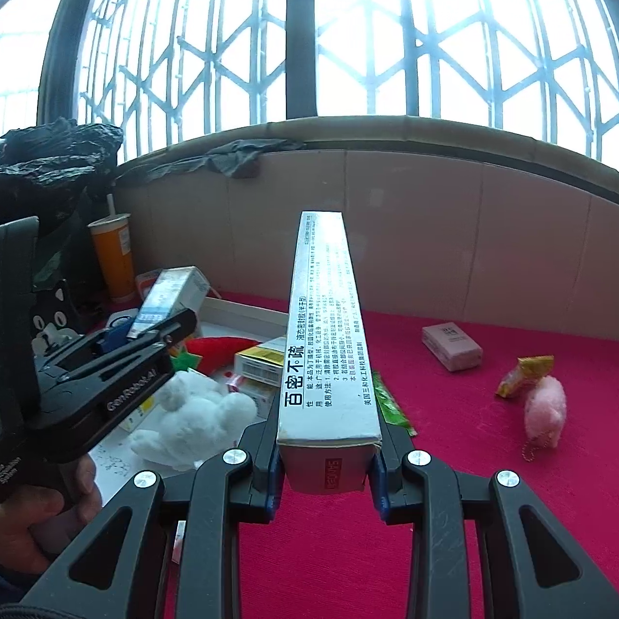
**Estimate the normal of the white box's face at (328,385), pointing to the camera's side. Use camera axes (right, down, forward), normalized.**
(-0.06, -0.71, -0.70)

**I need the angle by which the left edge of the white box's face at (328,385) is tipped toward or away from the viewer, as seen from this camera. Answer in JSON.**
{"direction": "away", "degrees": 1}

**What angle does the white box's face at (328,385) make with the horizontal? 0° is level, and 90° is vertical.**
17 degrees

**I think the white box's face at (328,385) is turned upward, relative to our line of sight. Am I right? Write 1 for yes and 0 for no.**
1

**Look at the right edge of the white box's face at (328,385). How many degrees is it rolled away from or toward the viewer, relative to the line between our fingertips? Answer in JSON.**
{"direction": "toward", "degrees": 2}

